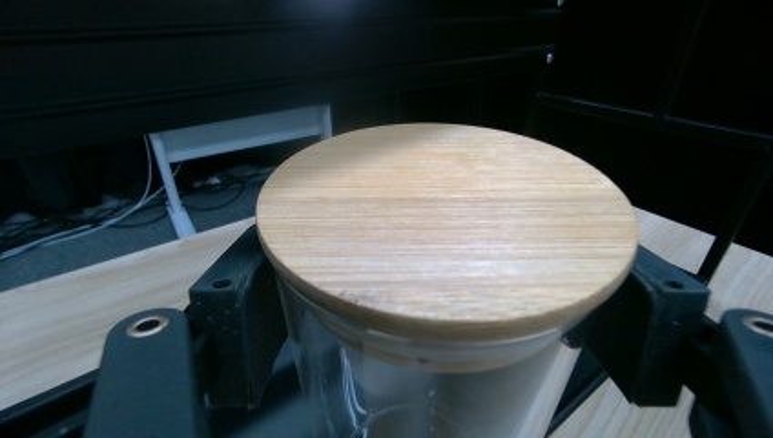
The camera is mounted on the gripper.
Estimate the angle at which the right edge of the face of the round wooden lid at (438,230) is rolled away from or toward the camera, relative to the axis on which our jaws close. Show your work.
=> Normal (right, down, forward): (0.01, -0.81, -0.58)
Line between the fingertips: (1.00, 0.00, 0.00)
Result: 1° away
